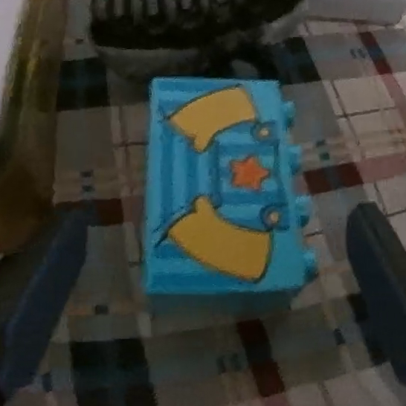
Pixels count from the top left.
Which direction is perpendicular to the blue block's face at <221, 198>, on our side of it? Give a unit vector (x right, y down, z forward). (0.07, -0.40, -0.92)
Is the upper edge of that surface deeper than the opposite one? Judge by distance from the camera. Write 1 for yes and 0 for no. 1
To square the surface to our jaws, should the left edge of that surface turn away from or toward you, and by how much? turn it 4° away from me
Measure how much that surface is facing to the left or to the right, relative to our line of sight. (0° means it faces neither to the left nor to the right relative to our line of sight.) 7° right
